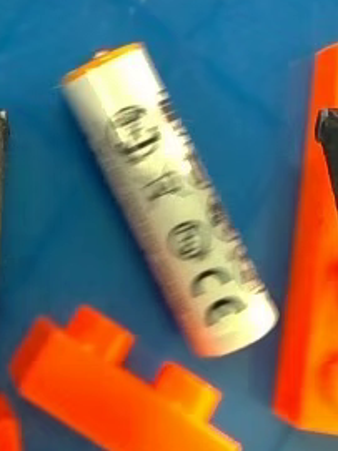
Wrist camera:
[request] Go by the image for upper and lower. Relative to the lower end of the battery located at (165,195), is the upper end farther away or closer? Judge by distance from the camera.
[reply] closer
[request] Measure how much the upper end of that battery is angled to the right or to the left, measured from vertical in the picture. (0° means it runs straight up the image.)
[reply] left by 25°
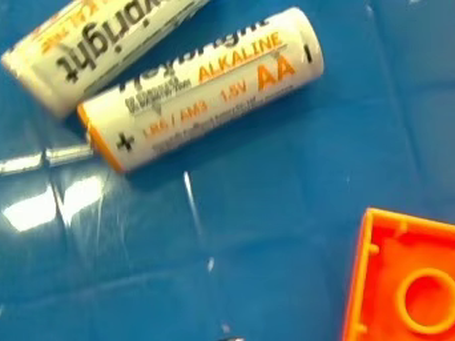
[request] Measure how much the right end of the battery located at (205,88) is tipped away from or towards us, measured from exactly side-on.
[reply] away by 5°
